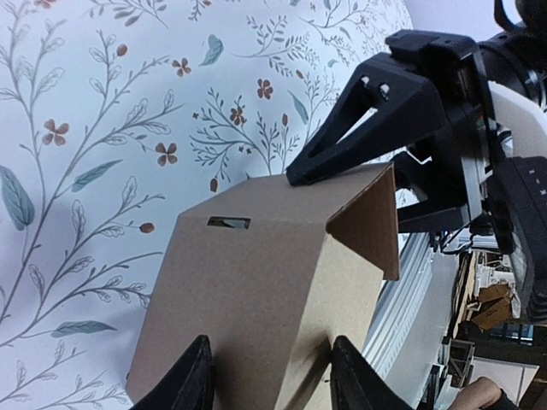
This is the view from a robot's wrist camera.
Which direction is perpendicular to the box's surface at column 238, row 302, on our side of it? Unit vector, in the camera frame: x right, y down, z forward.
[-0.65, -0.40, -0.65]
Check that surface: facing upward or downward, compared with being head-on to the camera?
Up.
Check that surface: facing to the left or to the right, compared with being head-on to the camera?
Left.
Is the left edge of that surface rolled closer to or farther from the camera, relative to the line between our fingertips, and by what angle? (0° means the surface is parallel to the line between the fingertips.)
41 deg farther.
